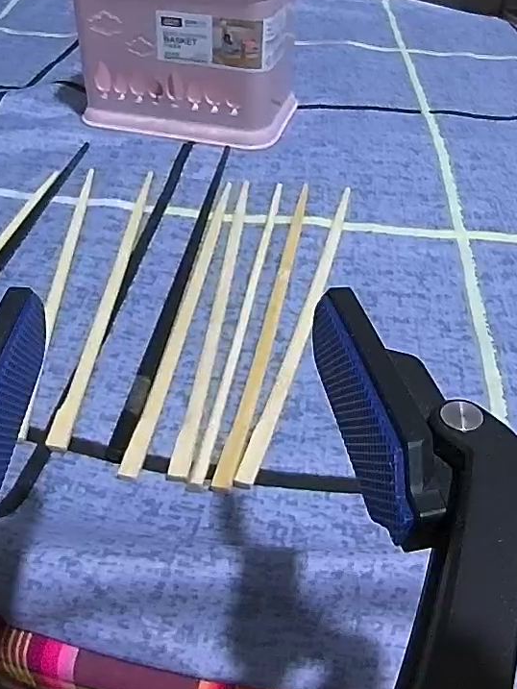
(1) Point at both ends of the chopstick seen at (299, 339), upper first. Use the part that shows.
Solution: (348, 188) and (242, 486)
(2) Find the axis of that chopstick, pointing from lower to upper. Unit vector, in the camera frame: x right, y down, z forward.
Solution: (0.29, -0.69, 0.66)
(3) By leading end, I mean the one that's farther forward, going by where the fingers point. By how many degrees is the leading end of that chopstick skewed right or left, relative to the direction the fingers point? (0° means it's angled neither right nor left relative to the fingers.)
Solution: 24° right.
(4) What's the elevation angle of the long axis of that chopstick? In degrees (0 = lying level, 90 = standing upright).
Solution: 1°.
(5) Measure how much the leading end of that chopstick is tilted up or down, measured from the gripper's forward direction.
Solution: 15° up.
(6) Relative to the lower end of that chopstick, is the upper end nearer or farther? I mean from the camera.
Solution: Farther.
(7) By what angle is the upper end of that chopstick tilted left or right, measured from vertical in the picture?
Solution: 20° right.
